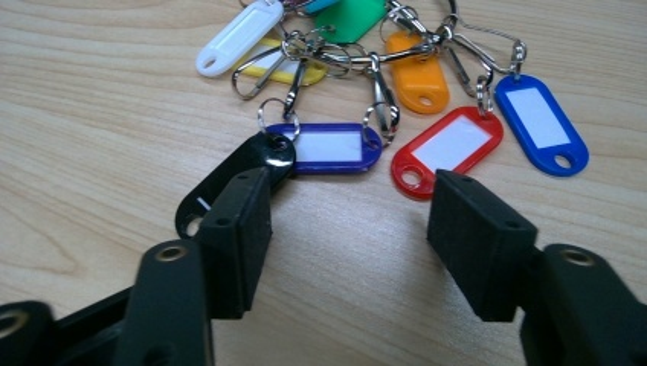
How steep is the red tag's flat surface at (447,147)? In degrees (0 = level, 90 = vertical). 1 degree
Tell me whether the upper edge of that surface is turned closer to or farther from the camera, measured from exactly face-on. farther
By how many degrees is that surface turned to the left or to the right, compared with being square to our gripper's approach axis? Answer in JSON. {"direction": "none", "degrees": 0}
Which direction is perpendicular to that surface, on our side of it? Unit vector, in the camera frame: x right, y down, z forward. x=0.01, y=-0.46, z=-0.89
